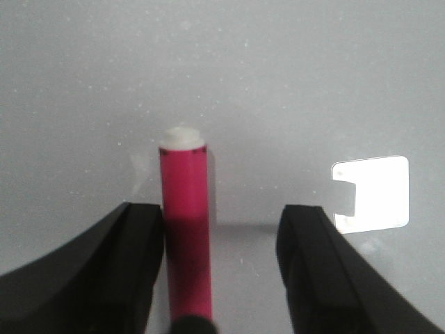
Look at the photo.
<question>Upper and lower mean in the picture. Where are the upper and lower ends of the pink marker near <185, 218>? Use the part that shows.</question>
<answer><180, 126> and <190, 321></answer>
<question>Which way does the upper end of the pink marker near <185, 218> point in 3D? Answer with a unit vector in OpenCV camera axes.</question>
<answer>(-0.02, -0.96, -0.27)</answer>
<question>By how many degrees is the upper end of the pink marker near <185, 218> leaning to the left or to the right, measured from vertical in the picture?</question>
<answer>left by 3°</answer>
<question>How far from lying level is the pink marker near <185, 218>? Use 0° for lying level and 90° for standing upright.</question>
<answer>2°</answer>
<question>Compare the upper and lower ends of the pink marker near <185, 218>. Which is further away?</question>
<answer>lower</answer>
